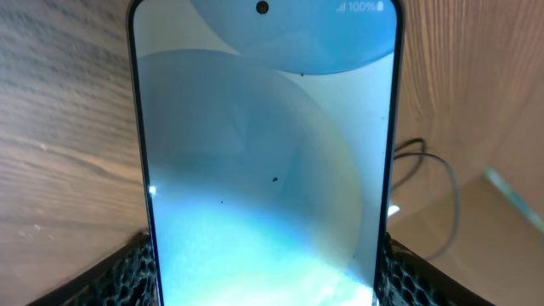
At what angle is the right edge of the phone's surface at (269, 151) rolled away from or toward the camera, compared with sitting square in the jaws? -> 1° toward.
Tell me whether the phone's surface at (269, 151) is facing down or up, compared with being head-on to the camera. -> Down.
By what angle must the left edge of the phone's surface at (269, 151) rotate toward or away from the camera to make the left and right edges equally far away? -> Turn it 2° toward the camera.
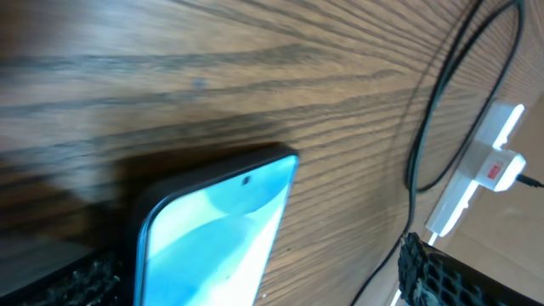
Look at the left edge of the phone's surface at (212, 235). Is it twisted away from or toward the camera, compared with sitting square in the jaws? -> Toward.
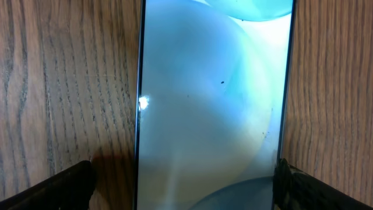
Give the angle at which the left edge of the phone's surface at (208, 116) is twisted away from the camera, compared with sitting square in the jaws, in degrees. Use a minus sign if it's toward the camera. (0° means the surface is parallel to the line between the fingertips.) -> -4
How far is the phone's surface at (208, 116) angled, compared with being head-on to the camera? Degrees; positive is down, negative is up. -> 8
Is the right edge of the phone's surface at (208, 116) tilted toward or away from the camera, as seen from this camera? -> Away.
